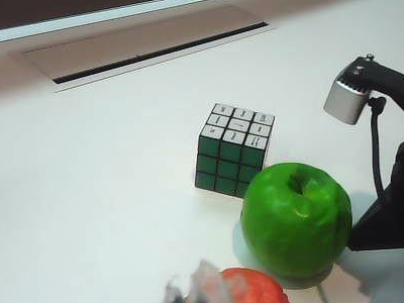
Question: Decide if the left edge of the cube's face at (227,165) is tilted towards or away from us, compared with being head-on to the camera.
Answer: away

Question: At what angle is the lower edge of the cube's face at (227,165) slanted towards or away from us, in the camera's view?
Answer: away by 37 degrees

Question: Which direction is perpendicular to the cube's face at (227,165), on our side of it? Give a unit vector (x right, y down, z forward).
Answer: (-0.26, 0.57, -0.78)

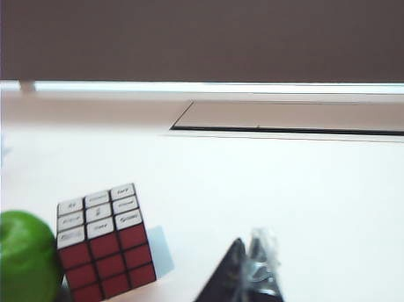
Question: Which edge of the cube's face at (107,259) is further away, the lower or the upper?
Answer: lower

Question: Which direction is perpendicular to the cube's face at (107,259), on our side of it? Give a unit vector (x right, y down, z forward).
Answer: (0.26, 0.46, -0.85)

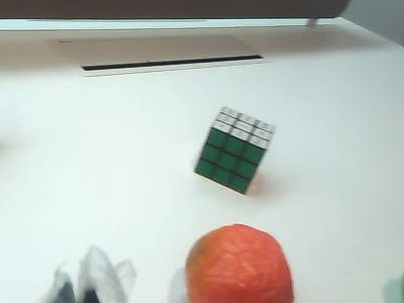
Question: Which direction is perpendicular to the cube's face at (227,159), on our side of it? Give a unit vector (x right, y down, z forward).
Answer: (-0.25, 0.45, -0.86)

